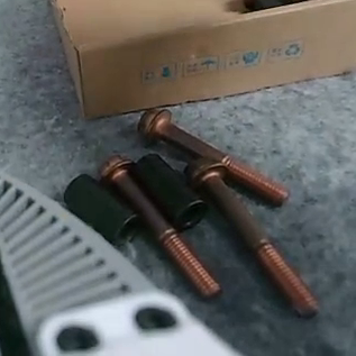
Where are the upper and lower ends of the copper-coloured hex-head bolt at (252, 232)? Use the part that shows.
(199, 159) and (311, 316)
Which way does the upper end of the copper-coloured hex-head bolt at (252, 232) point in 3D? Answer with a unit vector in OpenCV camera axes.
(-0.45, -0.74, 0.50)
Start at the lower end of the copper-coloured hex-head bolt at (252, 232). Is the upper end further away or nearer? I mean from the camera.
further away
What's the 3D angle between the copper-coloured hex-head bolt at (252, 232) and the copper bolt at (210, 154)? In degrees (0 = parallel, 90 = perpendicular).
26 degrees
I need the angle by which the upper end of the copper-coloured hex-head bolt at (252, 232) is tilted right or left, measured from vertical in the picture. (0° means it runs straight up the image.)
left by 35 degrees
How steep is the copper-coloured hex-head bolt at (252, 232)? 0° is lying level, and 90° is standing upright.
5 degrees
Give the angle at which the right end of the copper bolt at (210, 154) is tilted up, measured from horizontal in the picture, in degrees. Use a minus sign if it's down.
-30
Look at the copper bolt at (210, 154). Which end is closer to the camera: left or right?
right
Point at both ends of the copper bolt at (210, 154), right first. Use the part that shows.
(286, 199) and (142, 115)
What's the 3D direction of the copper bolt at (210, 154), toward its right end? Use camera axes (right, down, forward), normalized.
(0.79, 0.52, -0.31)
